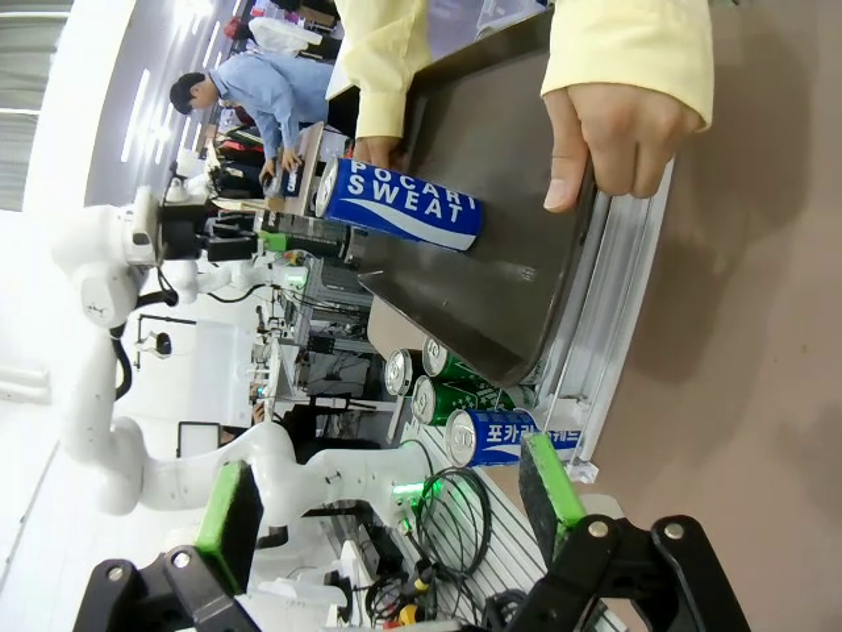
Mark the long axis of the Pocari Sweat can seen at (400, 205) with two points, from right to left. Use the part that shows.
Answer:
(479, 230) and (320, 181)
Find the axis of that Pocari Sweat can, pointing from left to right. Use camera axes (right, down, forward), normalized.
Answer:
(0.89, 0.20, 0.42)
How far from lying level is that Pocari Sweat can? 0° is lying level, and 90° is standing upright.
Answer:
85 degrees
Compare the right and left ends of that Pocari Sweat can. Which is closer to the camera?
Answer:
Left
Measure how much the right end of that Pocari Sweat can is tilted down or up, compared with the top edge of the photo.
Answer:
Down by 17 degrees
